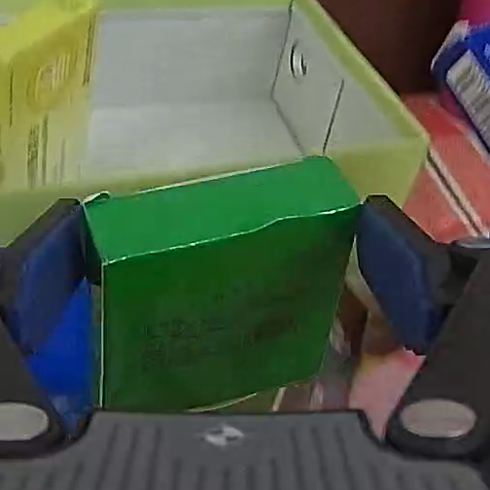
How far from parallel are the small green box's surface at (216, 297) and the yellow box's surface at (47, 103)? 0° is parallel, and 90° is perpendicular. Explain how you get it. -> Normal (right, down, forward): [0.37, 0.57, -0.73]
Other normal: [0.85, 0.45, -0.27]
Result: 39°
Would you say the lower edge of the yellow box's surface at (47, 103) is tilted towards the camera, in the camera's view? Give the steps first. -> Normal (right, down, forward): [0.85, 0.45, -0.27]
Result: Nope
